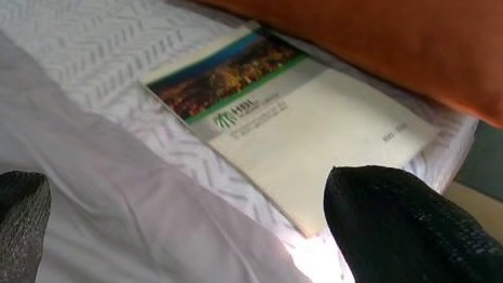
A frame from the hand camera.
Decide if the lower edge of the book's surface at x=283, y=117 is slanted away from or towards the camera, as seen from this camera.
Towards
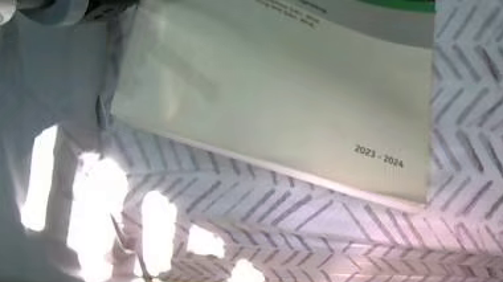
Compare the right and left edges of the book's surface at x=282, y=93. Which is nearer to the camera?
Right
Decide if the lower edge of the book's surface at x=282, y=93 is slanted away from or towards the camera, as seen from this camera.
Towards
